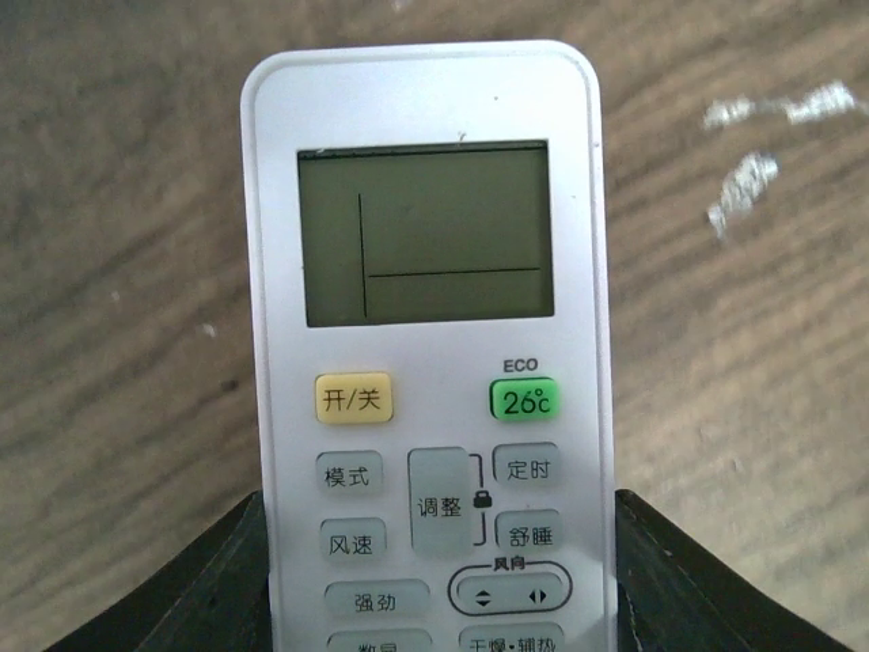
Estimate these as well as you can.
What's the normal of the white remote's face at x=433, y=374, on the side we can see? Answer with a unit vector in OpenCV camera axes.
(0.00, 0.03, -1.00)
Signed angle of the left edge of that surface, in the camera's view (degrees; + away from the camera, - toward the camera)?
0
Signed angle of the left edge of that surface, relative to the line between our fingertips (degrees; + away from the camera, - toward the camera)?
-1
